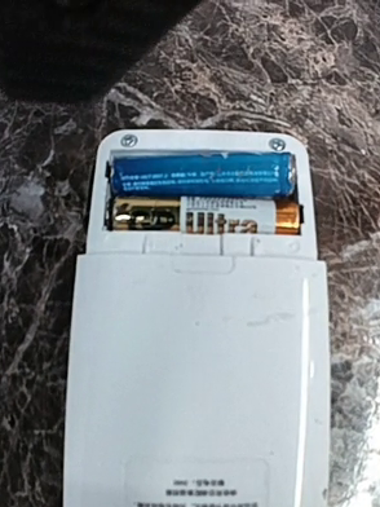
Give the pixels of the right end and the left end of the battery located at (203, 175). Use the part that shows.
(295, 172) and (111, 182)
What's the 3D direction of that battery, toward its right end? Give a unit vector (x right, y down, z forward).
x=0.99, y=-0.04, z=-0.12
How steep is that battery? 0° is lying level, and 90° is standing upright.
7 degrees
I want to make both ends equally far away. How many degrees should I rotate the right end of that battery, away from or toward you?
turn it 5 degrees away from me
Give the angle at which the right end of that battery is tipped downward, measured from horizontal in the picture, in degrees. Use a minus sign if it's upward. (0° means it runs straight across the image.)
-3
